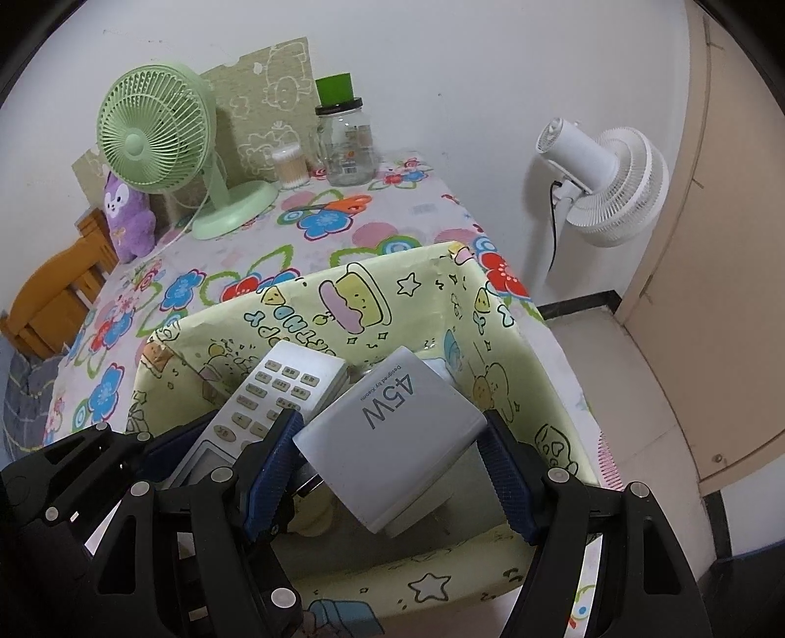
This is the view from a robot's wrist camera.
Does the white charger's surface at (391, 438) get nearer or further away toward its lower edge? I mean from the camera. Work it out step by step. Normal (right, down, forward): (-0.07, -0.58, -0.81)
Result: nearer
